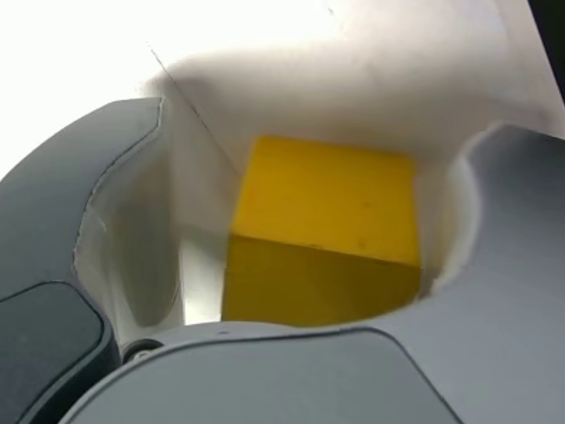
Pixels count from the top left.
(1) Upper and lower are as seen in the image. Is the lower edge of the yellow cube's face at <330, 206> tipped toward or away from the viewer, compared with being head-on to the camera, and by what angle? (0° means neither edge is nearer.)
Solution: toward by 52 degrees
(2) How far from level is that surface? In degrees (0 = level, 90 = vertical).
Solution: 89 degrees
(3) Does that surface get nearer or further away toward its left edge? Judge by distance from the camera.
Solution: nearer
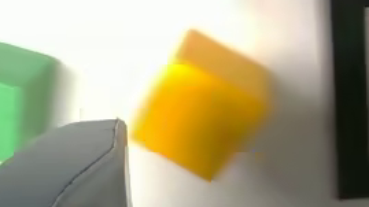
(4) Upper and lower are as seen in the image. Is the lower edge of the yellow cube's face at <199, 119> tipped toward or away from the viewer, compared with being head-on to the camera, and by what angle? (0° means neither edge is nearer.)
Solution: away by 25 degrees
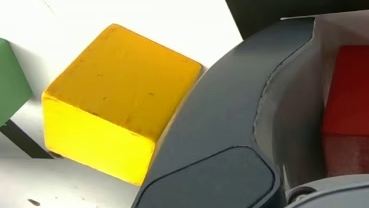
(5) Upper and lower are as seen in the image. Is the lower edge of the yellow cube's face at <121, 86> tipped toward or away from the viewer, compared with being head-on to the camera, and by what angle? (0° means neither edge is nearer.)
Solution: toward by 34 degrees
